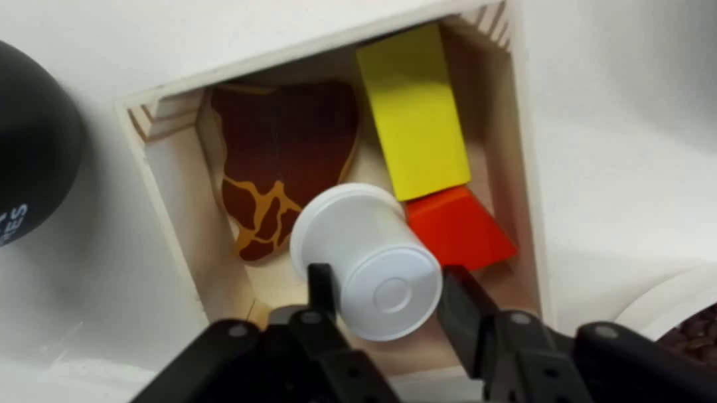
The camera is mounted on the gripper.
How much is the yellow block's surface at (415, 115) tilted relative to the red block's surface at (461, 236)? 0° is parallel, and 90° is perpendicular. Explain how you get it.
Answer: Normal (right, down, forward): [0.03, 0.26, -0.96]
Other normal: [0.07, 0.17, -0.98]
Result: 6 degrees
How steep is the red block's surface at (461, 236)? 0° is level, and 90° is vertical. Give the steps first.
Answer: Normal (right, down, forward): [0.07, 0.17, -0.98]
Up: [-0.01, 0.31, -0.95]
Result: 9 degrees
